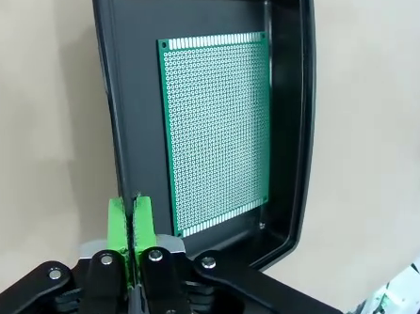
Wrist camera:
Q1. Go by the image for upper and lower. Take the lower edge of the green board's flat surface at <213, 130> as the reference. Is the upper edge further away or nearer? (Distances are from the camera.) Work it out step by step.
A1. Normal (right, down, forward): x=0.58, y=0.28, z=-0.77
Result: nearer

